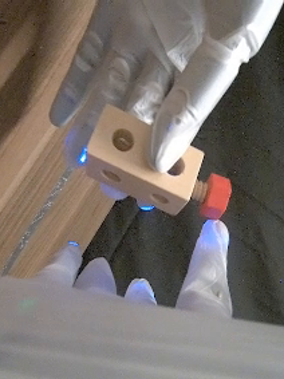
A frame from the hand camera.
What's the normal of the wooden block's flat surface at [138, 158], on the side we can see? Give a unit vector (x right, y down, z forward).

x=0.13, y=-0.30, z=-0.94

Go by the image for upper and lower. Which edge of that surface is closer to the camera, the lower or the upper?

lower

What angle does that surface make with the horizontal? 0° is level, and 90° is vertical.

82°

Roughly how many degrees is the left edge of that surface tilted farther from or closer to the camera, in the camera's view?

closer by 7°

